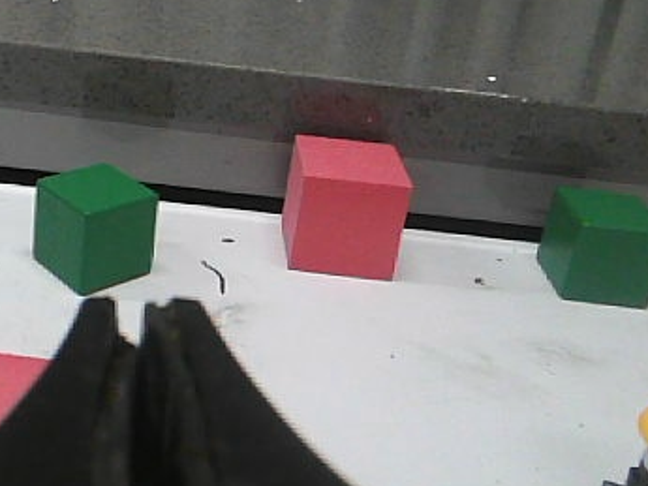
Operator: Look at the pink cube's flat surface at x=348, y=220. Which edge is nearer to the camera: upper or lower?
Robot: upper
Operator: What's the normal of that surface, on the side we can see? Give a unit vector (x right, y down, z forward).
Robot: [0.08, 0.49, -0.87]
